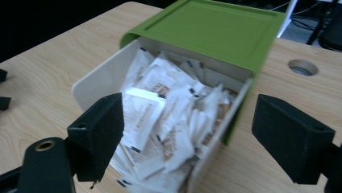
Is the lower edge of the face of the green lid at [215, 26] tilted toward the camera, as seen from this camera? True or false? true
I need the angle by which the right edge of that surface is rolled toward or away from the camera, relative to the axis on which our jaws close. toward the camera by 4 degrees
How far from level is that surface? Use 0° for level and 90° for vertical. 1 degree
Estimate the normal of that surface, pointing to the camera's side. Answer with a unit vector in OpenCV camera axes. [-0.07, -0.67, -0.73]
